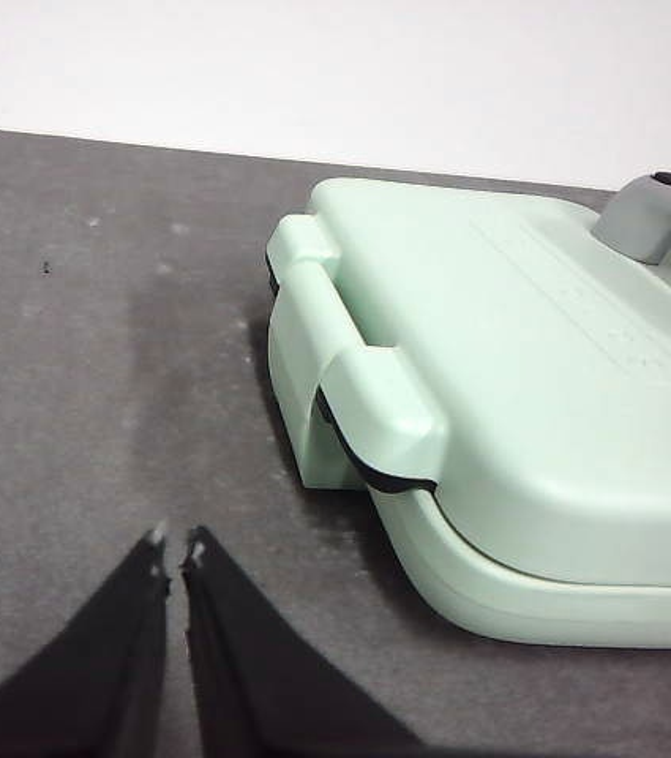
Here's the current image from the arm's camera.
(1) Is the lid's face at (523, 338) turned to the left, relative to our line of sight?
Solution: No.
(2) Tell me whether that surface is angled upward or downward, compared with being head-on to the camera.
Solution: Upward.
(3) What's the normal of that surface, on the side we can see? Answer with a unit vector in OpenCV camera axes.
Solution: (0.22, -0.82, -0.53)
